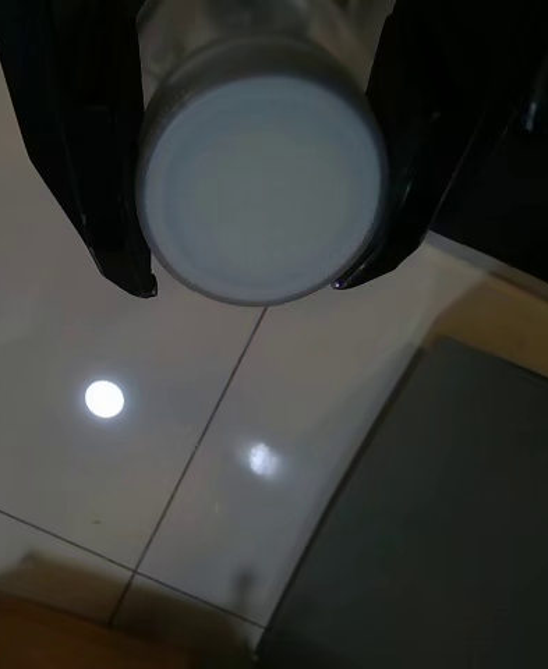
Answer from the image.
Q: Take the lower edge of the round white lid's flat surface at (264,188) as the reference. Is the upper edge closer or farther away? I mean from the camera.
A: closer
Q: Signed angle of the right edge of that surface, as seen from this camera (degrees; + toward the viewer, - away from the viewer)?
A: -6
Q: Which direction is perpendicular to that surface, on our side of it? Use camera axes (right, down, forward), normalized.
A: (0.11, 0.60, -0.79)
